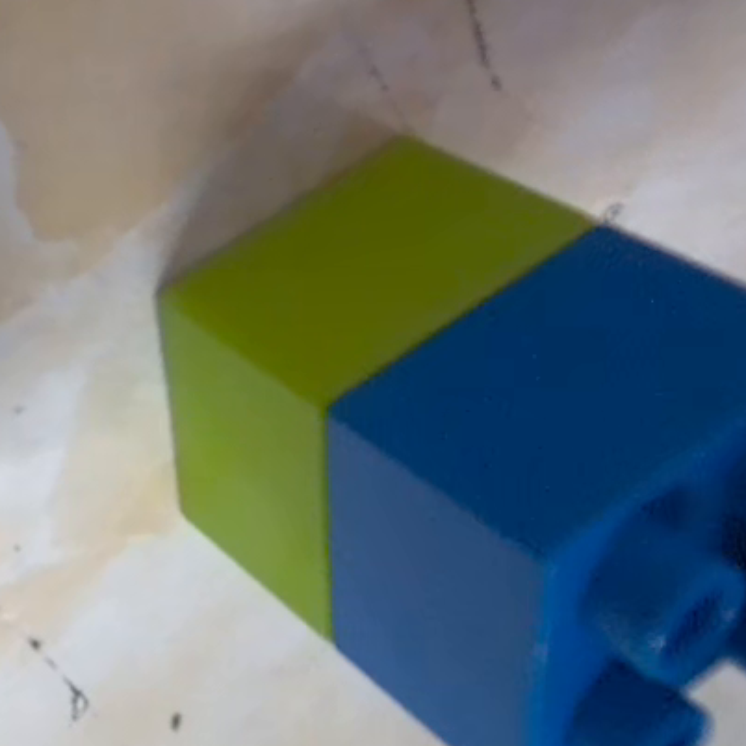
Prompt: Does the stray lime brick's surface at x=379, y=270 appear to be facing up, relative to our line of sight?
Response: yes

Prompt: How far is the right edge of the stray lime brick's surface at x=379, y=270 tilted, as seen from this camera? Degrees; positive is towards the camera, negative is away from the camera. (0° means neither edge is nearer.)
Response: -1

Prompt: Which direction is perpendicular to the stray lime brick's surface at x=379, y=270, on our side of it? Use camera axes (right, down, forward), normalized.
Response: x=0.03, y=-0.68, z=-0.73

